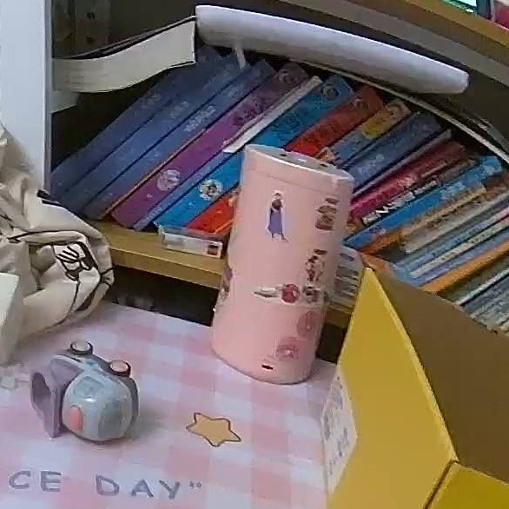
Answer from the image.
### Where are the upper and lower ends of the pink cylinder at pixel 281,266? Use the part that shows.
298,154 and 257,377

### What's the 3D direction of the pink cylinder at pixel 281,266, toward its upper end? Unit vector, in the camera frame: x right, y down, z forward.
(0.20, -0.94, -0.26)

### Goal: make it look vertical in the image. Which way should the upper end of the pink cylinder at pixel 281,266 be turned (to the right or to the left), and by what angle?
Turn it to the left by 10 degrees.

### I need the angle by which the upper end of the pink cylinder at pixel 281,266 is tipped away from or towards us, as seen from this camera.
Towards us by 16 degrees.

